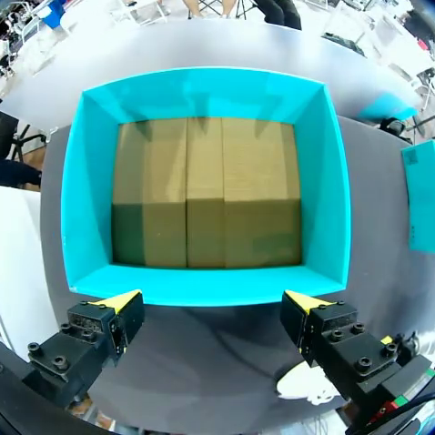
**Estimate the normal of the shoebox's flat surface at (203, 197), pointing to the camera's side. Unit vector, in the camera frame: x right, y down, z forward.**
(0.03, -0.02, -1.00)

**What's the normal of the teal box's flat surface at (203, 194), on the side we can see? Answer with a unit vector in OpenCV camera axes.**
(0.03, -0.02, -1.00)

